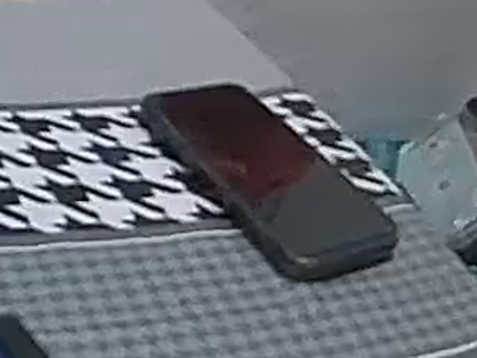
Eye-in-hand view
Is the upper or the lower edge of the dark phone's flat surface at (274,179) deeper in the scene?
upper
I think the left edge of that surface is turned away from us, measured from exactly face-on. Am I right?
no
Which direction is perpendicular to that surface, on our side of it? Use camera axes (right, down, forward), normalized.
x=0.21, y=-0.84, z=-0.50
